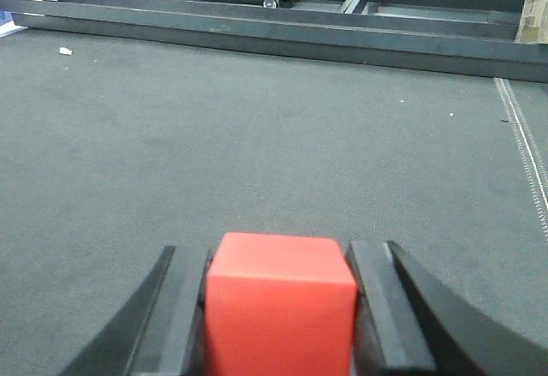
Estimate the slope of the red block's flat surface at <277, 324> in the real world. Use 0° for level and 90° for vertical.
65°
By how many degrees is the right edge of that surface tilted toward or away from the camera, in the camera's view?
2° away
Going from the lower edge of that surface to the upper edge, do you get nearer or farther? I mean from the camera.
nearer
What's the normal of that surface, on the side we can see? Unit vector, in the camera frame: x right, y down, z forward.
[0.02, 0.22, -0.98]
